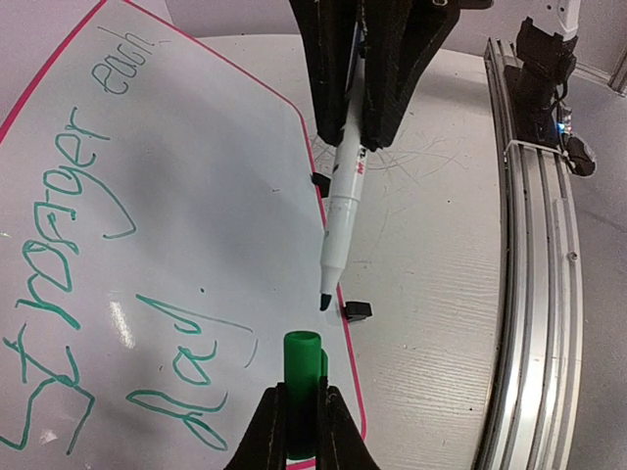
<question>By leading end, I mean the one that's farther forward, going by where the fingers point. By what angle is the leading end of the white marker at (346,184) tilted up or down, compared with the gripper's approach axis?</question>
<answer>Up by 64 deg.</answer>
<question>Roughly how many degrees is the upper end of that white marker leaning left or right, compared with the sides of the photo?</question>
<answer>Right by 8 deg.</answer>
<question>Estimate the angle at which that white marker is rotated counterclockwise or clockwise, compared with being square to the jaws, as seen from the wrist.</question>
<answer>Clockwise by 10 deg.</answer>
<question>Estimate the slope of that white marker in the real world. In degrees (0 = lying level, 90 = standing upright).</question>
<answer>29 deg.</answer>
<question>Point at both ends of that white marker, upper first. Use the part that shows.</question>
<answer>(361,56) and (327,310)</answer>
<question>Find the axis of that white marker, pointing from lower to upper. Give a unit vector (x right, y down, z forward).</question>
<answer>(0.15, -0.99, -0.01)</answer>
